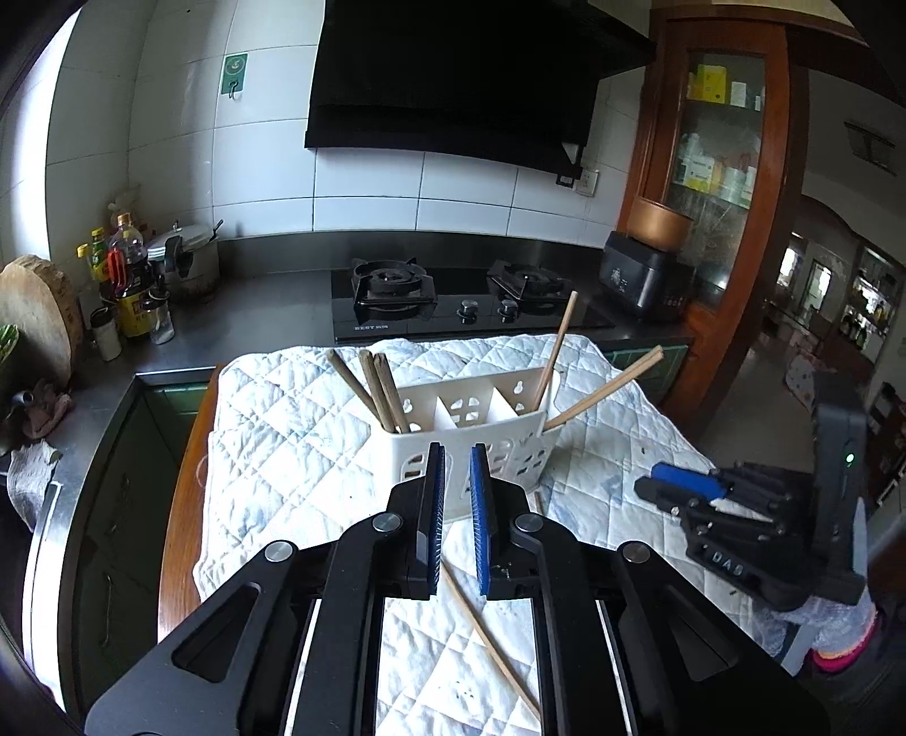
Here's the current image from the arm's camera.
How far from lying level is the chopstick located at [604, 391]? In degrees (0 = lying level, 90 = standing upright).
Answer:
57°
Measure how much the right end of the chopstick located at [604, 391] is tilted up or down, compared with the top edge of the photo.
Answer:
34° up
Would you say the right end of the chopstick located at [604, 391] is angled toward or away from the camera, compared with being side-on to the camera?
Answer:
toward
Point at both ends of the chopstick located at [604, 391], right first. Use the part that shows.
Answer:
[663, 350] and [543, 430]
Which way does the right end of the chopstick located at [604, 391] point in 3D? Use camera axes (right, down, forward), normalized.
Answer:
x=0.59, y=-0.54, z=-0.60
